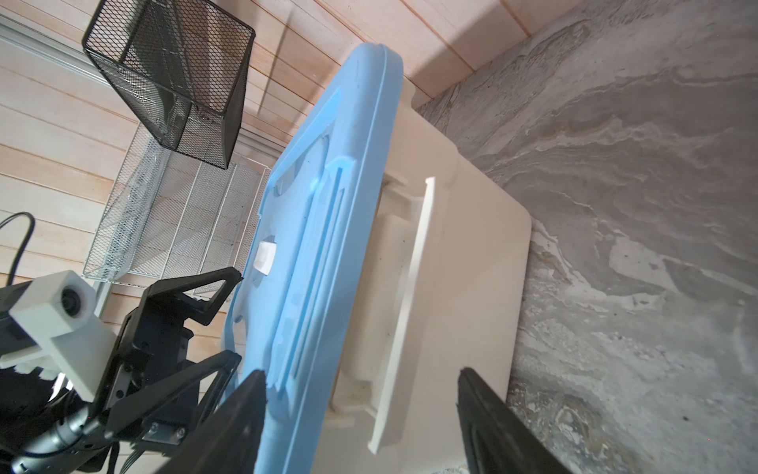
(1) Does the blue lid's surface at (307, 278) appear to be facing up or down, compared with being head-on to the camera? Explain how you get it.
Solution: Normal (right, down, forward): x=-0.80, y=-0.29, z=-0.52
Result: up
